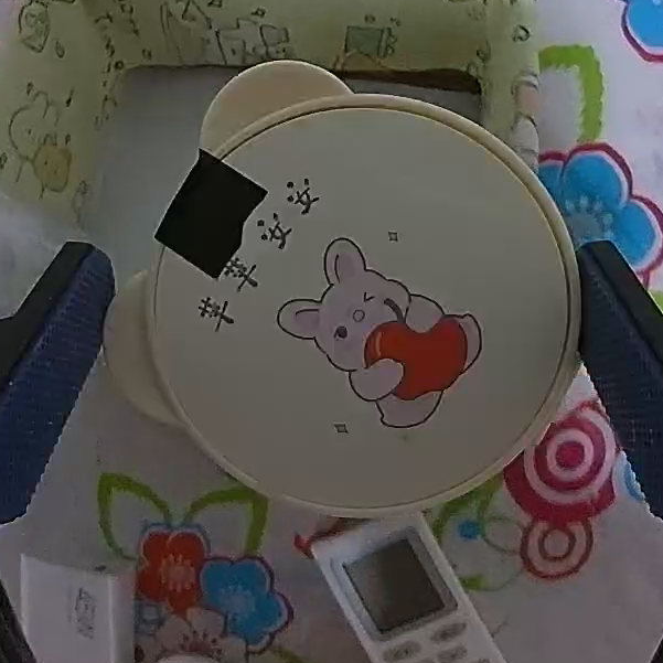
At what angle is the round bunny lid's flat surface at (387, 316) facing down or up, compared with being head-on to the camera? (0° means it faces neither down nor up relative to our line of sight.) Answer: down by 8 degrees
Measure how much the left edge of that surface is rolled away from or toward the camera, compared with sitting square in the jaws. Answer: away by 4 degrees
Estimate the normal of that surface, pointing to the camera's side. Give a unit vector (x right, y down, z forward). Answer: [-0.08, 0.16, -0.98]
